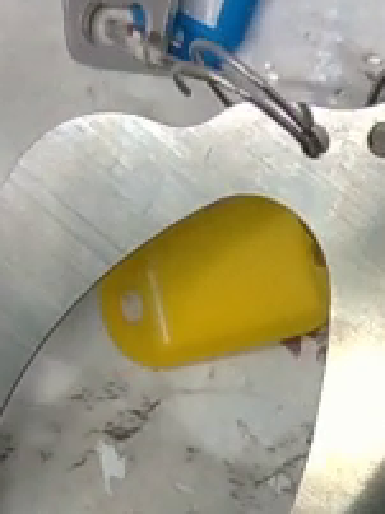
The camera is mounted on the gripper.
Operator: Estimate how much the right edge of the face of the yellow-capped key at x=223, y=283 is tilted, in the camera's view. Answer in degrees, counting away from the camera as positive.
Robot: -30
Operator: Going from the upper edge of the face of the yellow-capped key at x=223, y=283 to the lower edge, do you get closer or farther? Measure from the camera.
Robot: Farther
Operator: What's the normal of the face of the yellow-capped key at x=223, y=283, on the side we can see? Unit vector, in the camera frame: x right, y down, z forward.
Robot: [-0.51, 0.22, -0.83]
